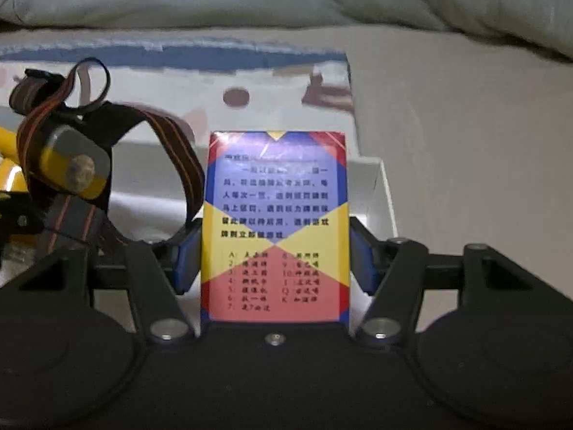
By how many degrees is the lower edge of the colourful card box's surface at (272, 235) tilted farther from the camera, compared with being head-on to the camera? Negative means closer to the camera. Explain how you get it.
Normal (right, down, forward): x=0.02, y=-0.18, z=-0.98
Result: -7
